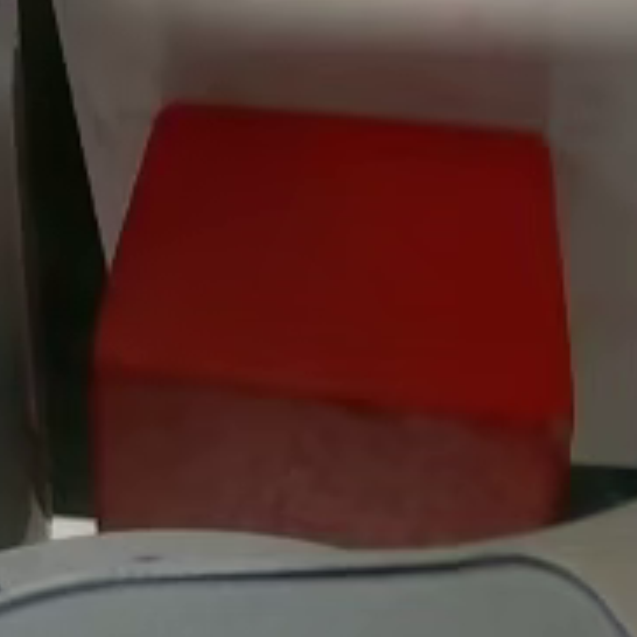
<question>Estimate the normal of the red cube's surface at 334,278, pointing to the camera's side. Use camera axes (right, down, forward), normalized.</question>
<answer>[0.04, -0.70, -0.72]</answer>
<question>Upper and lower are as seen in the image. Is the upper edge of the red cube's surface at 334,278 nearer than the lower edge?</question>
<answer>No.</answer>
